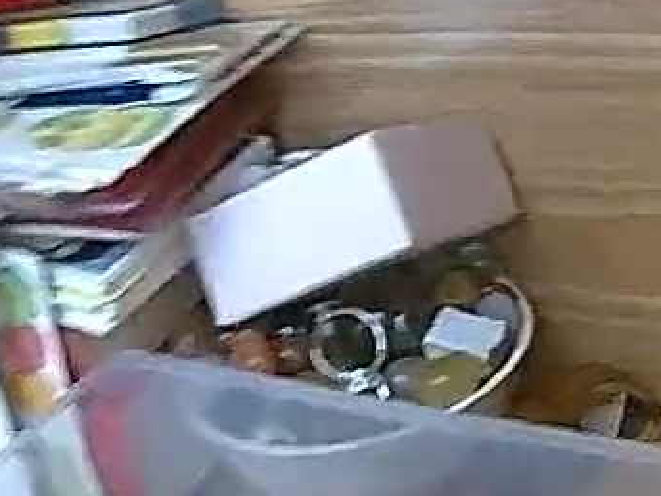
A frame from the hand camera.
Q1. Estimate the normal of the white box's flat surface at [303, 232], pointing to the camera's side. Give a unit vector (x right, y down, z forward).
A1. (-0.53, 0.20, -0.83)

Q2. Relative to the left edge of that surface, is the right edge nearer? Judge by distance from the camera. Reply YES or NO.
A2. YES

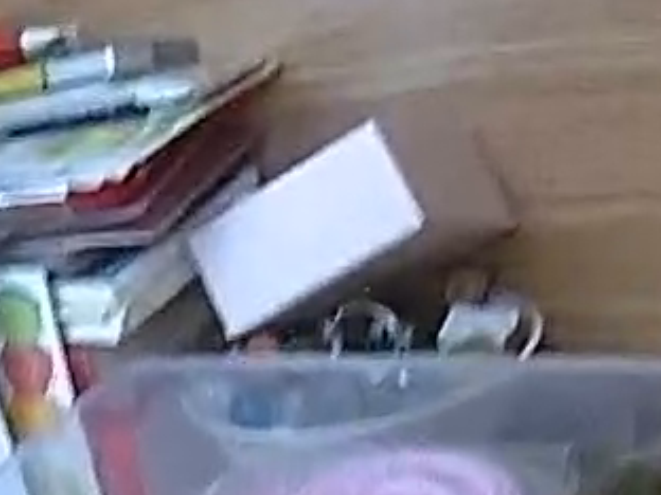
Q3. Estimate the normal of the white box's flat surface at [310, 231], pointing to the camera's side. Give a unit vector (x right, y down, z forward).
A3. (-0.46, 0.08, -0.88)

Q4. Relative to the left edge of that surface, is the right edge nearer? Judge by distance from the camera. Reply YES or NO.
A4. YES

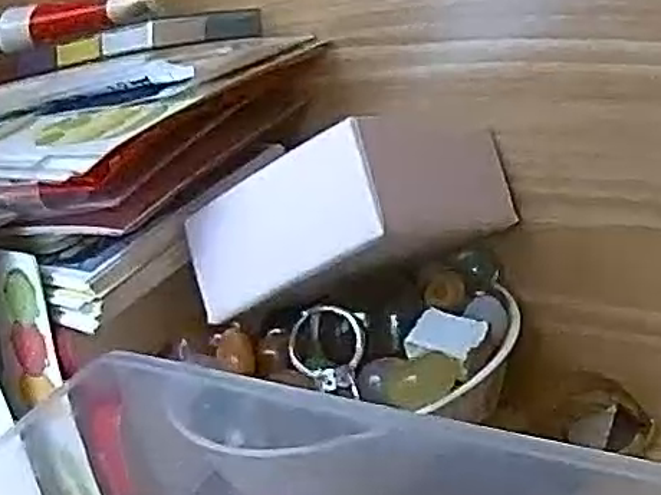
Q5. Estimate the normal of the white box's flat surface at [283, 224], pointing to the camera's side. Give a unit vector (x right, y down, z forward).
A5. (-0.63, 0.12, -0.77)

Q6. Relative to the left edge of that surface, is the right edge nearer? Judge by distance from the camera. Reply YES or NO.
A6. YES

